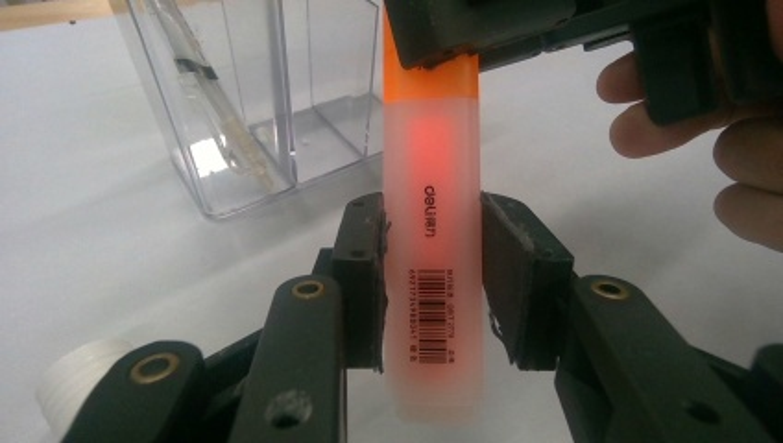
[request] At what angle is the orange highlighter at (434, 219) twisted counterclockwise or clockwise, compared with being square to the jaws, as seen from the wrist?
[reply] 0 deg
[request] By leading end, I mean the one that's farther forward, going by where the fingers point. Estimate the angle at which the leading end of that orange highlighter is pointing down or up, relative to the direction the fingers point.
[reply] up by 71 deg
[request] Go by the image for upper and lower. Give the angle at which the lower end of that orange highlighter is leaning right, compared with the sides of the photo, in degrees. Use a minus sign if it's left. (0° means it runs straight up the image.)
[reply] 0
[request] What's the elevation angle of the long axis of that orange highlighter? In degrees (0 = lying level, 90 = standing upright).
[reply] 40 deg
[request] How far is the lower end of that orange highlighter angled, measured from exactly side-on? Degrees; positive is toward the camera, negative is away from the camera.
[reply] 2
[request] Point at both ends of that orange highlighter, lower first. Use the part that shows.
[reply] (435, 421) and (433, 16)
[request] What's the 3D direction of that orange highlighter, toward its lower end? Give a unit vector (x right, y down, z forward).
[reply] (0.00, 1.00, -0.03)
